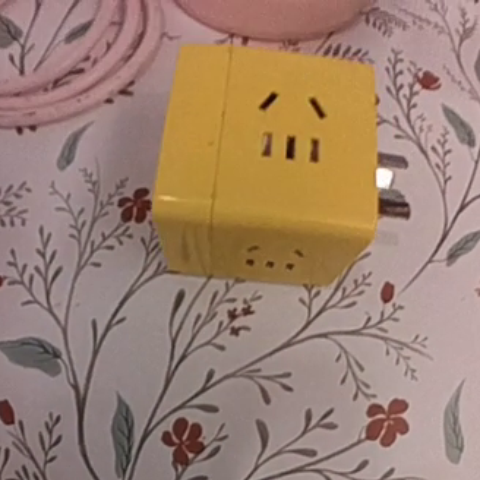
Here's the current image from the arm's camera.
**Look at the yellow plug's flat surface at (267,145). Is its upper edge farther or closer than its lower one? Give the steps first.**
Normal (right, down, forward): [0.06, -0.32, -0.95]
Result: farther

